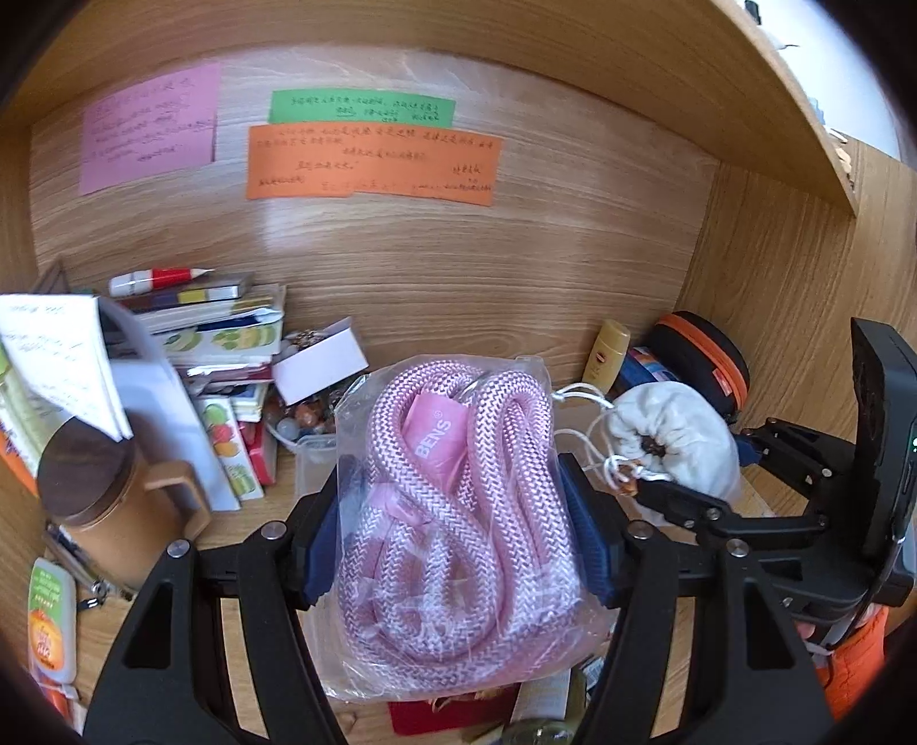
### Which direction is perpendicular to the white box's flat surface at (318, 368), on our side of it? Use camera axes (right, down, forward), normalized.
[0.29, 0.33, -0.90]

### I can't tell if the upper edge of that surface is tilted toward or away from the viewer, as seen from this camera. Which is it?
toward

